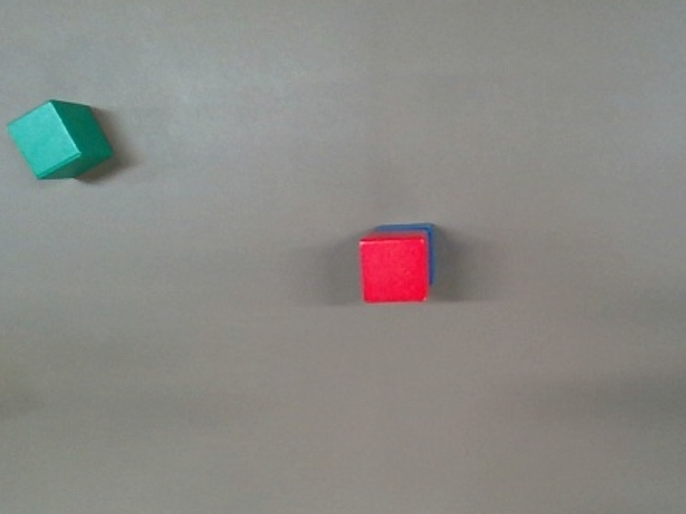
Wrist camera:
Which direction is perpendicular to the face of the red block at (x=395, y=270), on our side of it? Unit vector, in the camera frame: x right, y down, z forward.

x=-0.19, y=0.21, z=-0.96

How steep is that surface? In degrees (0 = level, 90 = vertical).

3 degrees

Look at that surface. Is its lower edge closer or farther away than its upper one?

farther away

